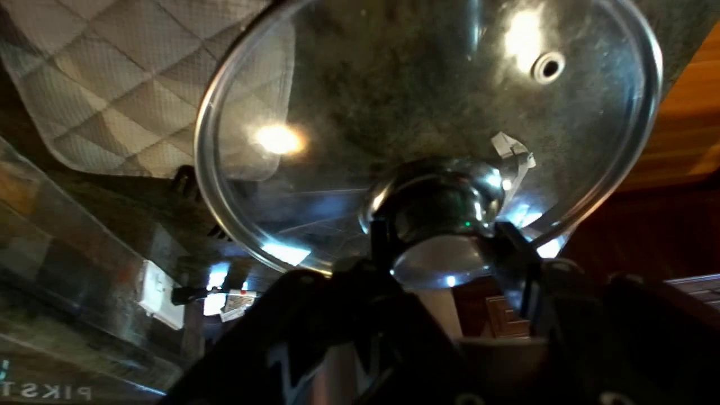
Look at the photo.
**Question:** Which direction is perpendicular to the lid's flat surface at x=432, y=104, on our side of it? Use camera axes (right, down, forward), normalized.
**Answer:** (0.06, 0.72, -0.69)

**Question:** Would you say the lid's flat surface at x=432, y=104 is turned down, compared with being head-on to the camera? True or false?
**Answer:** true

